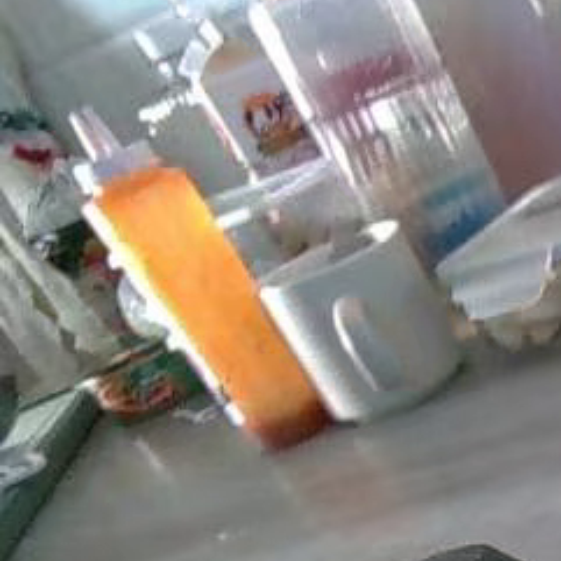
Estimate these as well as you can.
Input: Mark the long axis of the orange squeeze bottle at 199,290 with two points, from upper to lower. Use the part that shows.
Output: 79,112 and 298,441
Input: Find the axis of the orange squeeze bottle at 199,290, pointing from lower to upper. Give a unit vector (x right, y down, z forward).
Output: x=-0.47, y=-0.88, z=-0.05
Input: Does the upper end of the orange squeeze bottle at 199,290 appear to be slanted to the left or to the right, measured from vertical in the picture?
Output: Left
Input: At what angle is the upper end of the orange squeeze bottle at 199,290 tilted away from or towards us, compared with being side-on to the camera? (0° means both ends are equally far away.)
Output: Towards by 2 deg
